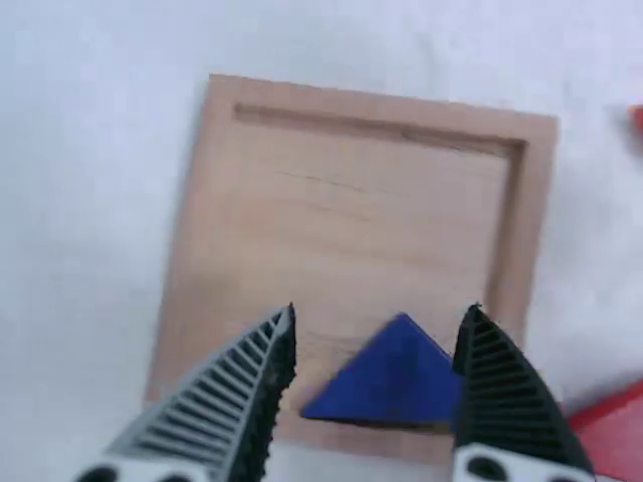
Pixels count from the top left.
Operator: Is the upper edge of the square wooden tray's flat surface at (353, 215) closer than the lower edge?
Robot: no
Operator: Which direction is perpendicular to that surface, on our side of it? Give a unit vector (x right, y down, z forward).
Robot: (-0.01, -0.08, -1.00)
